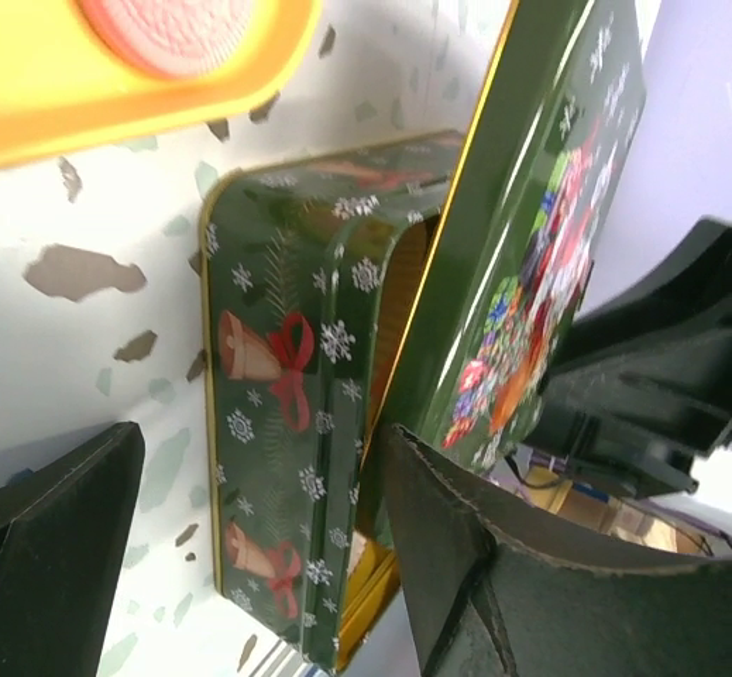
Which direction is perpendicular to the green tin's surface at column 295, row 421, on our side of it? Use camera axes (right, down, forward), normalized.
[-0.55, 0.35, -0.76]

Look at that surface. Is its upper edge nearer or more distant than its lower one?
nearer

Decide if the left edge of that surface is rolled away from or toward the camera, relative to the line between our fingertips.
away

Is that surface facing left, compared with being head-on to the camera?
yes

